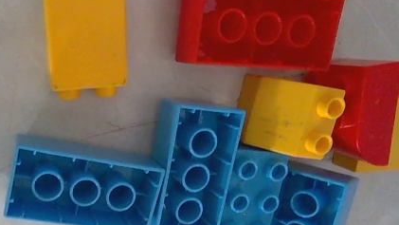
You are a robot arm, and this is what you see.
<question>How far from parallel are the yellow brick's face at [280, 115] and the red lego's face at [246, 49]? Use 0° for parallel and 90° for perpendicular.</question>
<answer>47°</answer>
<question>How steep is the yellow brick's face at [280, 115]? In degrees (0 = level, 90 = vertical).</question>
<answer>47°</answer>
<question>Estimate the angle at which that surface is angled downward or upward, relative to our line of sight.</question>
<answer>1° downward</answer>
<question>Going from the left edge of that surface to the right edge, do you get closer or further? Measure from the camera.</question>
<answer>closer</answer>
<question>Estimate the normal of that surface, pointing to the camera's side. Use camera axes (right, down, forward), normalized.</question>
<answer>[-0.34, 0.02, -0.94]</answer>
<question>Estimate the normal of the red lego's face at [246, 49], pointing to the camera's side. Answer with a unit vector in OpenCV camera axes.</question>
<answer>[0.44, 0.20, -0.88]</answer>
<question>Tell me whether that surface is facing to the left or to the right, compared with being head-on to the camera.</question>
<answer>to the right</answer>
